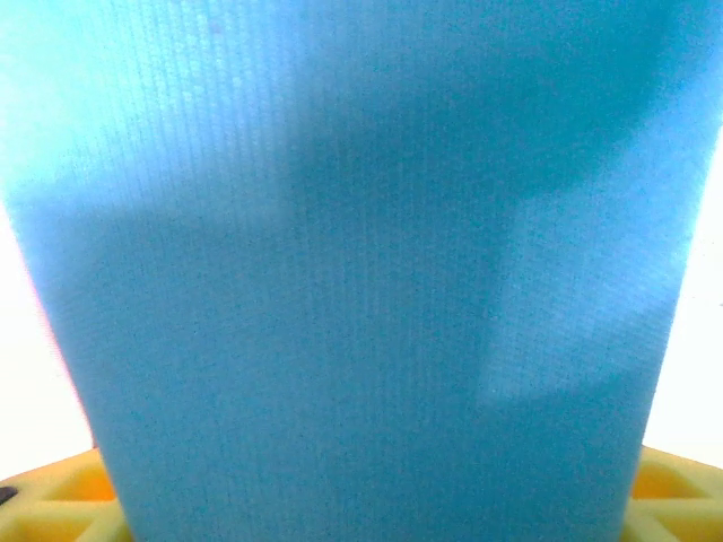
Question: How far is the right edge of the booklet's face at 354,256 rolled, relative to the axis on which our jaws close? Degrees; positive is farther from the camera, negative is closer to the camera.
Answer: 2

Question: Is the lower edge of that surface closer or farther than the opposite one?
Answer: farther

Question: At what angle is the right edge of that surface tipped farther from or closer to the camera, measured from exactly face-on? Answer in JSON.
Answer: {"direction": "farther", "degrees": 1}

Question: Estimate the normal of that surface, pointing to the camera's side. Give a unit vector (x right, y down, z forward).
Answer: [0.03, 0.25, -0.97]

